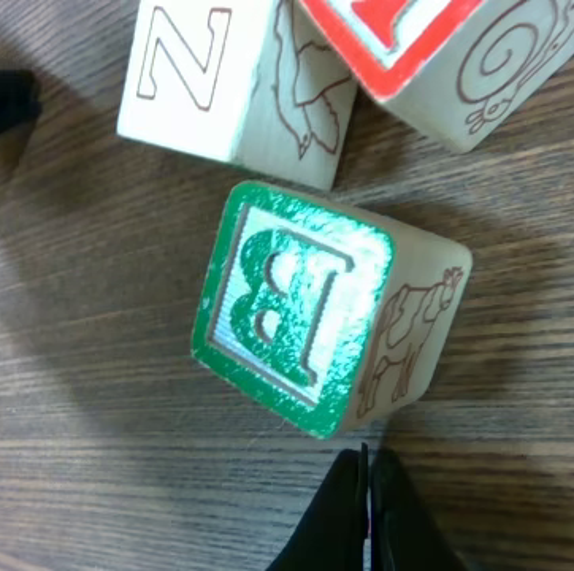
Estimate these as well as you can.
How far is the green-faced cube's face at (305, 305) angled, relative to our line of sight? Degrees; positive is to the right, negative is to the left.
-37
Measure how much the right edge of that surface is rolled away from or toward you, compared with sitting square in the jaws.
toward by 29 deg
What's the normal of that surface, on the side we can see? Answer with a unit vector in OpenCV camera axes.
[-0.63, 0.03, -0.78]
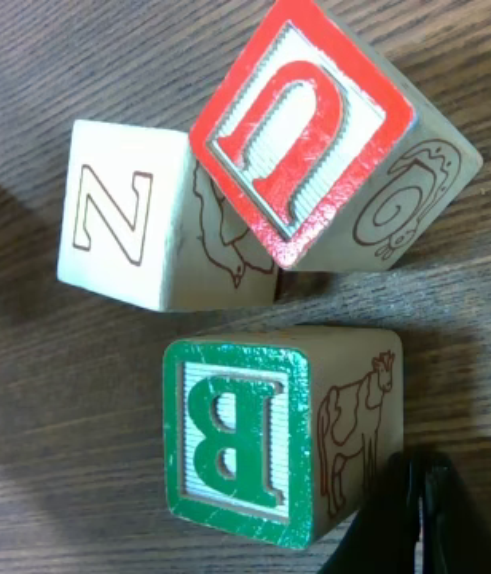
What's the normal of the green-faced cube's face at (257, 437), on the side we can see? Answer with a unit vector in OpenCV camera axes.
[-0.66, 0.03, -0.75]
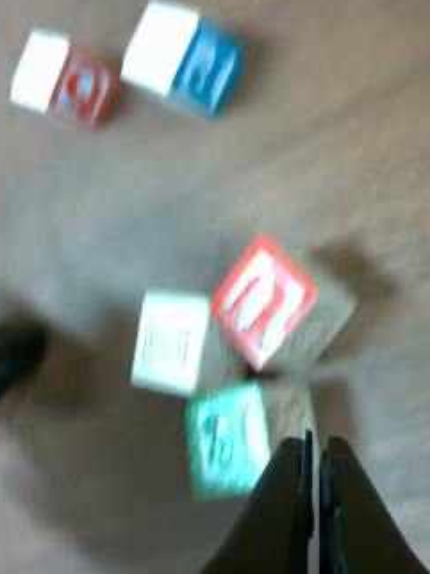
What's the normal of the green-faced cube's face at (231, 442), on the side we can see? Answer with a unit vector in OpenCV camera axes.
[-0.62, -0.12, -0.77]
